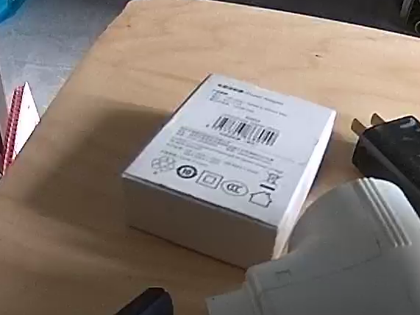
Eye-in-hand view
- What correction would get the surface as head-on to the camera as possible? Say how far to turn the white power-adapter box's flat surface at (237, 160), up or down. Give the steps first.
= Normal (right, down, forward): x=0.06, y=-0.77, z=-0.64
Result: Turn it down by 50 degrees.
